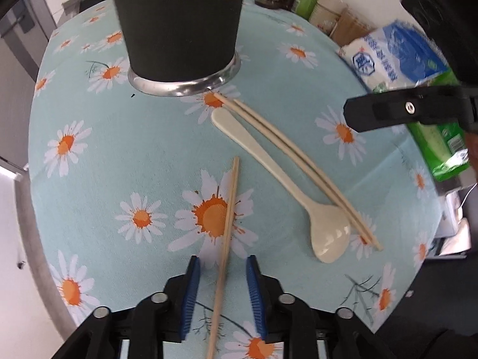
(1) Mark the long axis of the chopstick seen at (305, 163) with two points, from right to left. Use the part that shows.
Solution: (380, 251) and (215, 91)
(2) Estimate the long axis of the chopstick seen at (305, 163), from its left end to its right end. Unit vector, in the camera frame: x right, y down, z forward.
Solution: (0.74, 0.67, -0.11)
